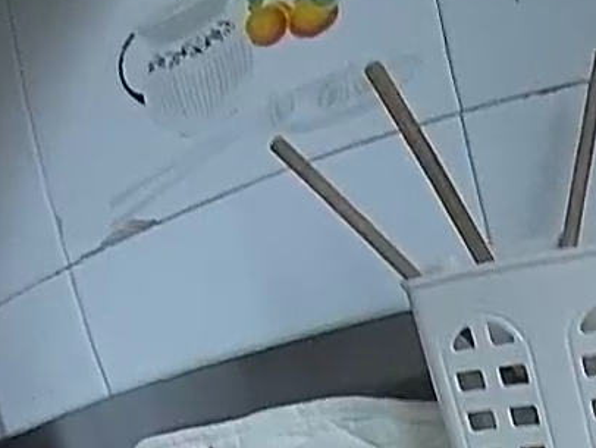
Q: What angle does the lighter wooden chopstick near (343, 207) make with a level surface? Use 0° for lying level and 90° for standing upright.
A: 60°
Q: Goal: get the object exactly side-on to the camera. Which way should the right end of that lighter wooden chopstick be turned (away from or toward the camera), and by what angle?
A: turn it toward the camera by 7°
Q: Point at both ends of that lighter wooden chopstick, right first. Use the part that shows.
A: (415, 277) and (271, 139)
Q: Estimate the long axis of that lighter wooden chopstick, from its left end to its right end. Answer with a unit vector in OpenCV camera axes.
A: x=0.72, y=0.68, z=0.09
